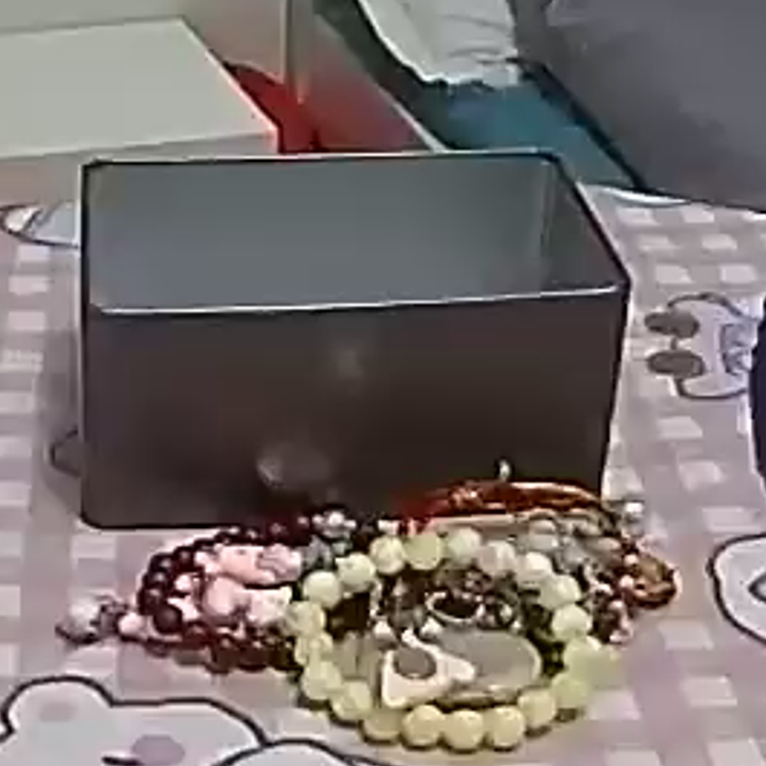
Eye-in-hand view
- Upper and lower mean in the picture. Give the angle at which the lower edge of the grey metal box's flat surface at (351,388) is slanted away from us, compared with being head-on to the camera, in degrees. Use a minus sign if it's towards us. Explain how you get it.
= Normal (right, down, forward): [0.16, 0.49, -0.86]
Result: 30
